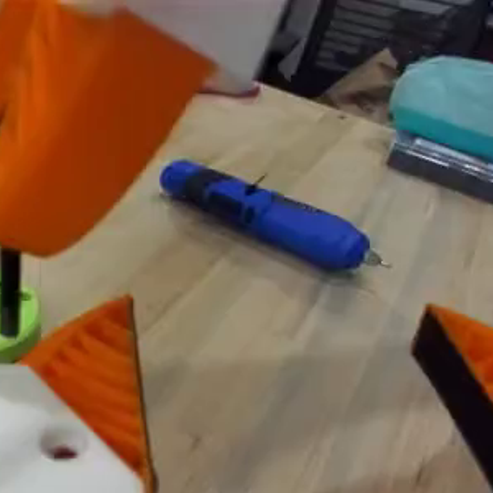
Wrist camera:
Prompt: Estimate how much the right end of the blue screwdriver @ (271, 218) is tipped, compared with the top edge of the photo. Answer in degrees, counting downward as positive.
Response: 22

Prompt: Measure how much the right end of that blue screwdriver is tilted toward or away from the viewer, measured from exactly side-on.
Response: 16° toward.

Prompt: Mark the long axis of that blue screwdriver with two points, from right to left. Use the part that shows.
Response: (386, 266) and (162, 173)

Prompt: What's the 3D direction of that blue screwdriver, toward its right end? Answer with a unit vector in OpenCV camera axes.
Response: x=0.87, y=0.40, z=-0.28

